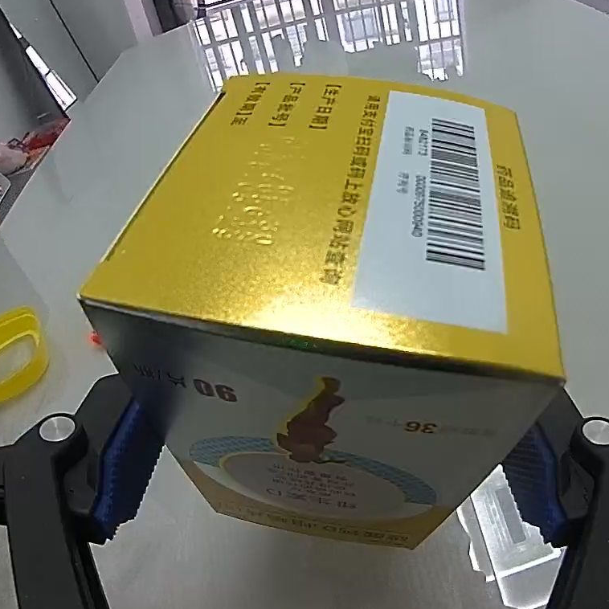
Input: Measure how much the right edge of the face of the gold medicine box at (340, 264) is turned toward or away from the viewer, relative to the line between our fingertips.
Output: 1° away
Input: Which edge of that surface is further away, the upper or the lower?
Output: Upper
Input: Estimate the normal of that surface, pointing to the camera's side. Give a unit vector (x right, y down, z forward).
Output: [-0.01, -0.59, -0.81]
